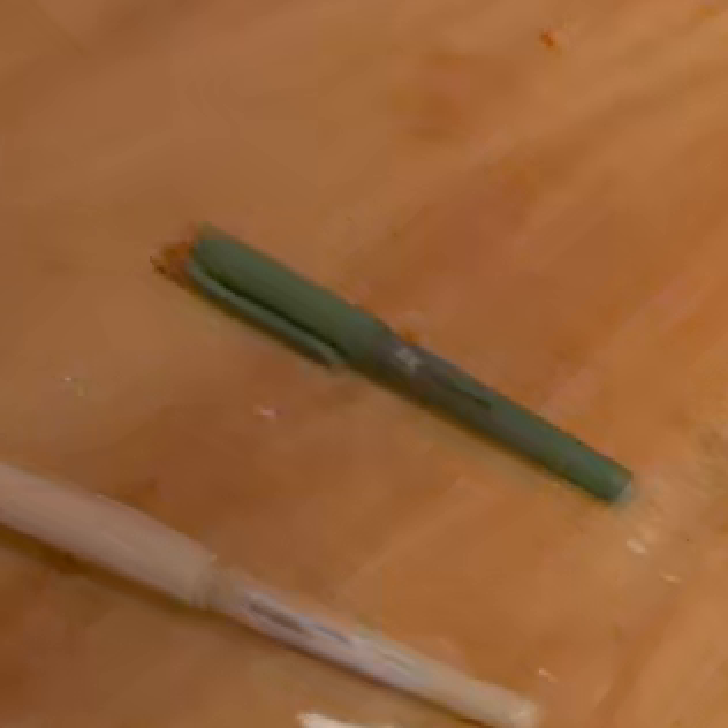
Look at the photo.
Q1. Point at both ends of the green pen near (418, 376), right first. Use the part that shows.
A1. (628, 488) and (181, 248)

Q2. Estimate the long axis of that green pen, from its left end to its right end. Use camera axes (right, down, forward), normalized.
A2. (0.82, 0.46, -0.35)

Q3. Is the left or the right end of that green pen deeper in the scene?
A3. the left end

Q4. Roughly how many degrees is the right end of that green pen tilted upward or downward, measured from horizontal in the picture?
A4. downward by 28°

